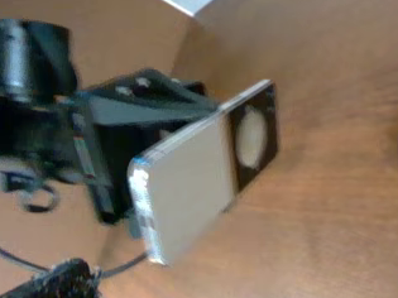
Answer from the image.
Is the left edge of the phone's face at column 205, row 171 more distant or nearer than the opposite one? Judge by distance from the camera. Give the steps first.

Normal (right, down, forward): (0.82, 0.10, -0.56)
Result: Nearer.

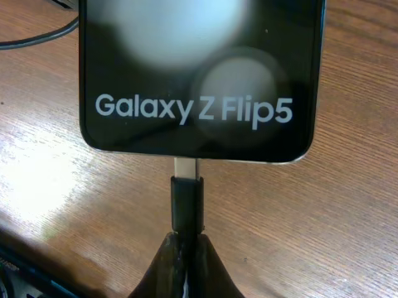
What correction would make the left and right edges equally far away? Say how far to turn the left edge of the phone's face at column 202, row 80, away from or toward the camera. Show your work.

Normal (right, down, forward): (-0.11, 0.14, -0.98)
Result: Turn it toward the camera by 5 degrees.

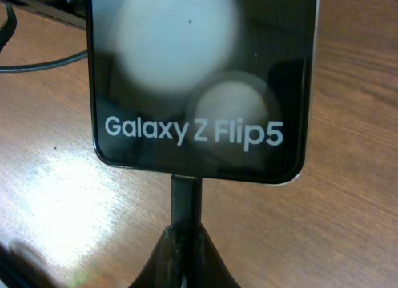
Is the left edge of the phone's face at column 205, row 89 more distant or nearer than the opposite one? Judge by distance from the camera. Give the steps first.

Normal (right, down, forward): (-0.21, 0.14, -0.97)
Result: More distant.

